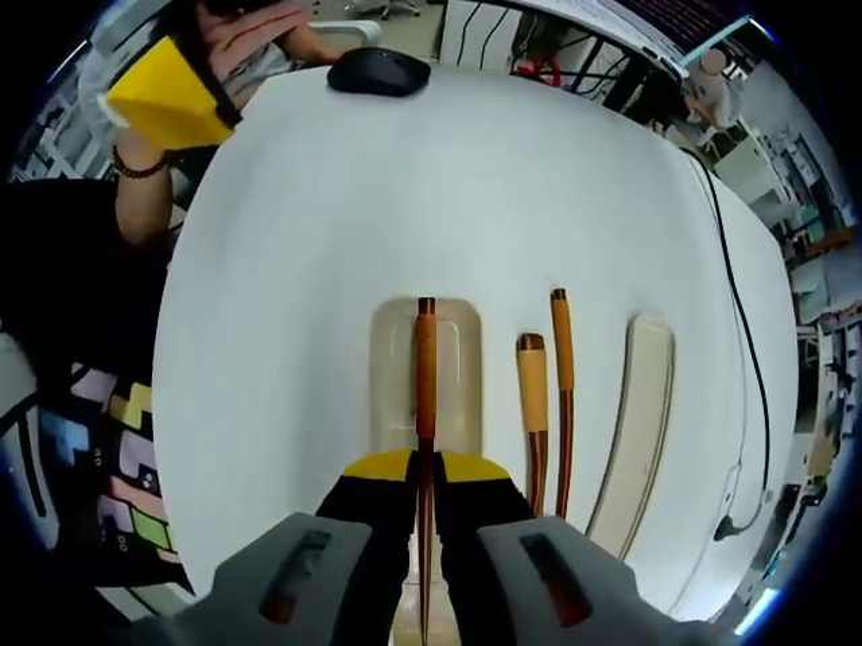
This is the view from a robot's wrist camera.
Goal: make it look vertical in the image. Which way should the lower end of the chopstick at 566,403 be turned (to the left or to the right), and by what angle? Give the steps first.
Ends: lower 560,517; upper 557,288
Result: Turn it left by 1 degree
